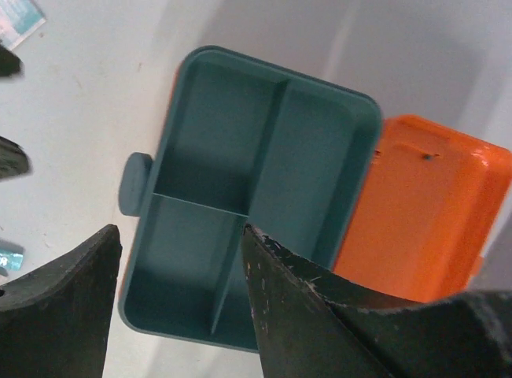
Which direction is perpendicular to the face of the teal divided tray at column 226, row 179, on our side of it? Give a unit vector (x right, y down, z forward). [0.33, 0.18, -0.93]
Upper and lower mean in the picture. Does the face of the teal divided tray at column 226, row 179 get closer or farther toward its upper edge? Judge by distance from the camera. Closer.
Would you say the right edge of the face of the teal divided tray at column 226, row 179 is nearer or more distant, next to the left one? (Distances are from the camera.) More distant.
